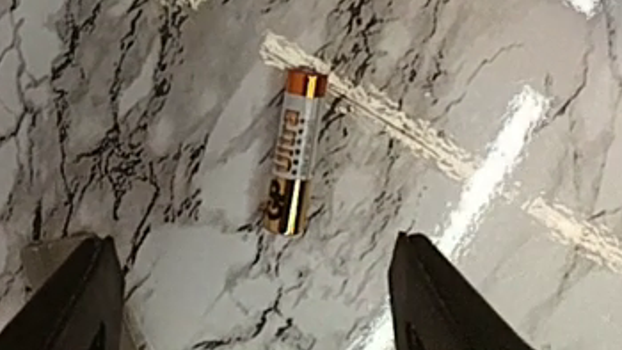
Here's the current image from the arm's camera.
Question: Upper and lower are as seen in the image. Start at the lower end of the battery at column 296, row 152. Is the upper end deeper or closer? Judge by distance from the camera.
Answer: closer

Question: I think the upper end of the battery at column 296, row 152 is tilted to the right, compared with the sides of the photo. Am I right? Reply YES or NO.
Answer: YES

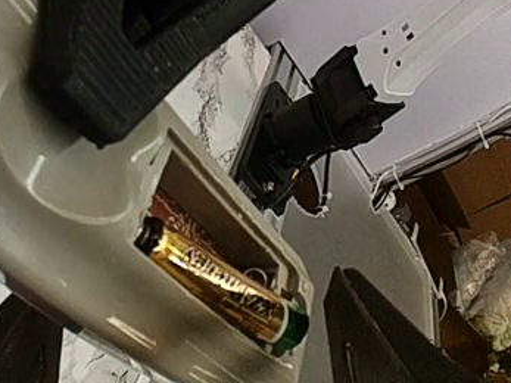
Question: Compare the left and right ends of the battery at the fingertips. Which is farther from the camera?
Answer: the right end

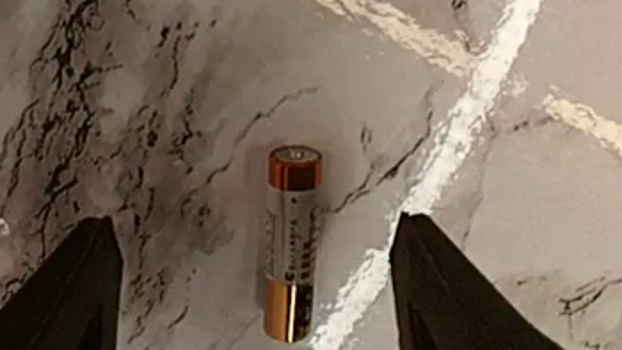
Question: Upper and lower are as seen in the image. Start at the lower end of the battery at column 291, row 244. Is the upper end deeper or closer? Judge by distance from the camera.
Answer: closer

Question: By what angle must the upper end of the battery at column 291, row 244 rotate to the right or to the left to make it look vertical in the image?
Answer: turn it to the left by 2°

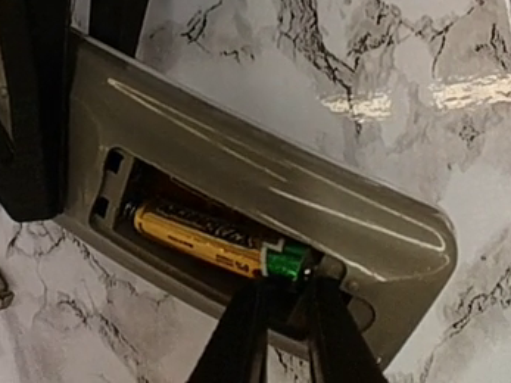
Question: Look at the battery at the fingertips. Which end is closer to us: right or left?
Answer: the right end

